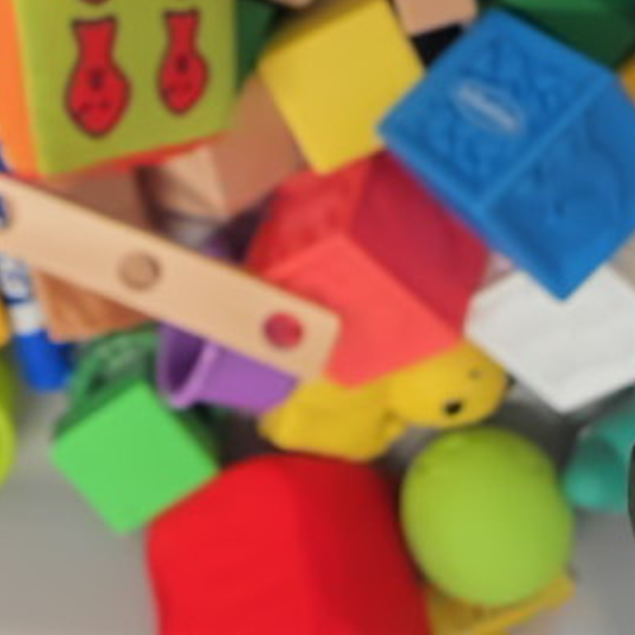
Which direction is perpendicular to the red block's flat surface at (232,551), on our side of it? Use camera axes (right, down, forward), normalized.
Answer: (-0.53, -0.16, -0.84)
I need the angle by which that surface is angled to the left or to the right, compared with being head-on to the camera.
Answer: Left by 36°.
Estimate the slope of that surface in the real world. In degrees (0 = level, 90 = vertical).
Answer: 57°.
